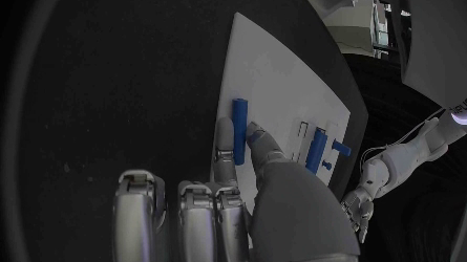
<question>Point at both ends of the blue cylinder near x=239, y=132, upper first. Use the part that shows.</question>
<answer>x=240, y=98 and x=239, y=165</answer>
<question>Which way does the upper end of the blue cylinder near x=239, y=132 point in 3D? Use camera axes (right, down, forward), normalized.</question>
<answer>(0.00, -0.97, -0.22)</answer>
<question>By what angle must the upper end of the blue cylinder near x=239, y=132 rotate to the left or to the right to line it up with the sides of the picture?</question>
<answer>Turn it left by 1 deg</answer>
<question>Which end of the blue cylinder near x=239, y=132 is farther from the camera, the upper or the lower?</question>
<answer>Lower</answer>
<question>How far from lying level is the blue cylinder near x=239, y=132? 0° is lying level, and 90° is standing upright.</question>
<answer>3 deg</answer>
